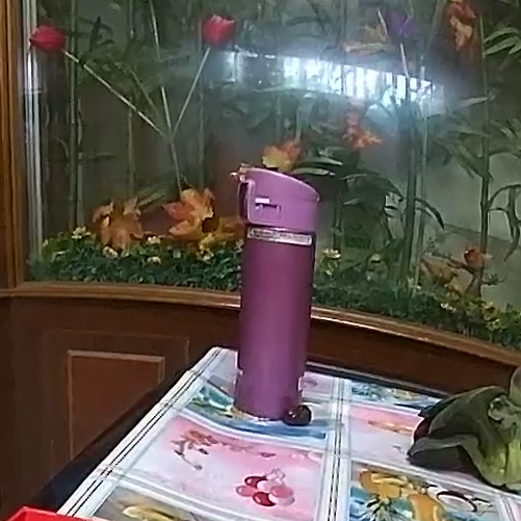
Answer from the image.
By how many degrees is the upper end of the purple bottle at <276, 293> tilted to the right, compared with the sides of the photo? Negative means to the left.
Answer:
3
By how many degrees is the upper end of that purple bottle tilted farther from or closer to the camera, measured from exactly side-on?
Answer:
8° closer to the camera
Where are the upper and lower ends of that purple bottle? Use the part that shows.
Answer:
<280, 170> and <267, 418>
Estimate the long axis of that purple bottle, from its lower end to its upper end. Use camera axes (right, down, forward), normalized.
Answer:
[0.07, -0.99, -0.08]
